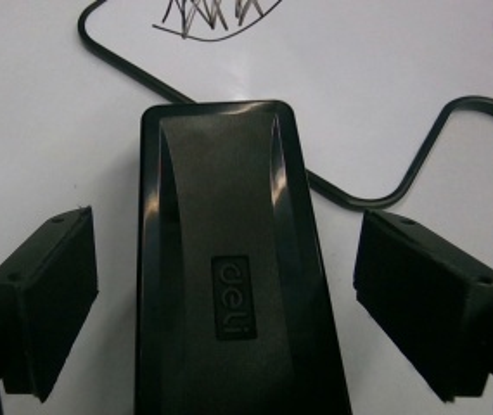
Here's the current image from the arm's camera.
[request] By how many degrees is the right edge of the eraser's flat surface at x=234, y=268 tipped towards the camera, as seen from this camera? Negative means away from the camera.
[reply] -6
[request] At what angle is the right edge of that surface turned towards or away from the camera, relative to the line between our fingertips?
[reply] 0°
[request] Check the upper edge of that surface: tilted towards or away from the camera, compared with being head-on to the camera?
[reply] away
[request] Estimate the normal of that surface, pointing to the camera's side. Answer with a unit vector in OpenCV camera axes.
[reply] (0.13, -0.44, -0.89)
